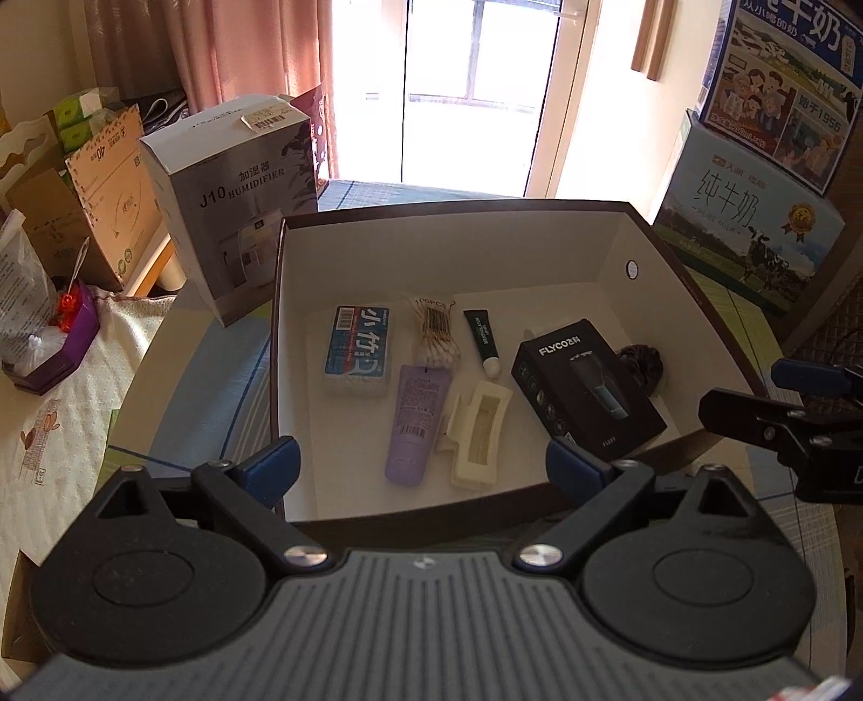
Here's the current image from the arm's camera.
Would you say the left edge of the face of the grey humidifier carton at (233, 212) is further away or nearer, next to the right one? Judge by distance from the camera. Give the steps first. Normal (right, down, forward): x=0.71, y=0.59, z=-0.38
Result: Nearer
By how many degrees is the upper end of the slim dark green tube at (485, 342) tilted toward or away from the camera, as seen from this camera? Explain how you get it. Ends: upper (474, 307); lower (495, 377)
Axis, lower to upper (right, down, forward): x=-0.13, y=-0.74, z=0.66
Result: 41° away
